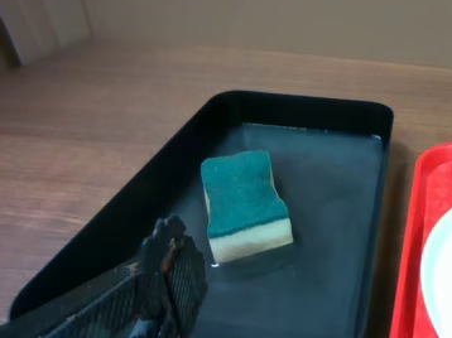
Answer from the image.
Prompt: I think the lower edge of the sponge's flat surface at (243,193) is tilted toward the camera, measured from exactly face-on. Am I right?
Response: yes

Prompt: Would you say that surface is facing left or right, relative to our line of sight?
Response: left

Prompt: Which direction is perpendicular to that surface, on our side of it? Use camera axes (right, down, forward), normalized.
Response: (-0.17, -0.79, -0.59)

